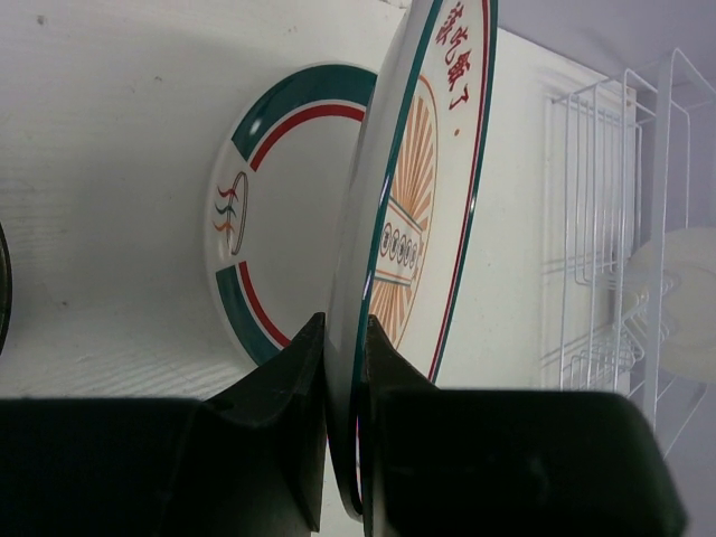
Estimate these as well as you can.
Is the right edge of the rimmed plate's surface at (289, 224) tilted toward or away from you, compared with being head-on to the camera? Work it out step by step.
Normal (right, down, forward): [0.69, 0.06, -0.73]
Result: away from me
